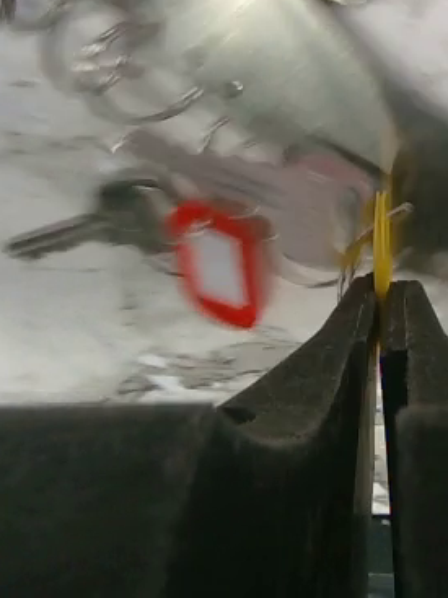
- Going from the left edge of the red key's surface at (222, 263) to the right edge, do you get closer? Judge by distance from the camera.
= yes
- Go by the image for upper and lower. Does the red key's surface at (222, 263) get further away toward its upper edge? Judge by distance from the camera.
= no
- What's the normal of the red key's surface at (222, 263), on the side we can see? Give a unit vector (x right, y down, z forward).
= x=-0.22, y=0.68, z=-0.70
